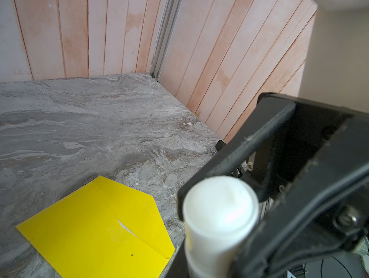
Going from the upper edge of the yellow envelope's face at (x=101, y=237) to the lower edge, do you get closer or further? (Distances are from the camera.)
closer

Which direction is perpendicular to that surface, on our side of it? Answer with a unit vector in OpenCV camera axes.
x=0.35, y=-0.67, z=-0.66

